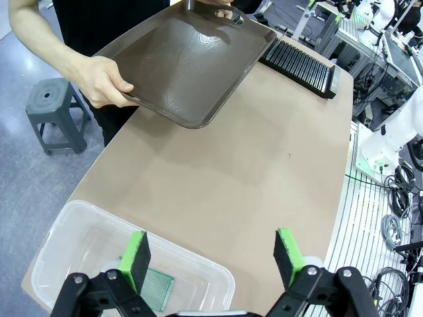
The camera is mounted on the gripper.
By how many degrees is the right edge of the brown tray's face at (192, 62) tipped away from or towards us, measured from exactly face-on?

4 deg away

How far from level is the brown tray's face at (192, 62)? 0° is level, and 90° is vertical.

5 deg

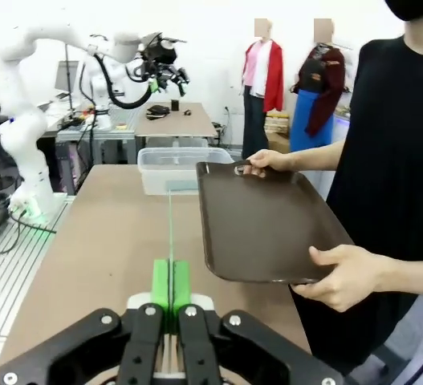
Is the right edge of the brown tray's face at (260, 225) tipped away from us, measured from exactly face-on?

yep

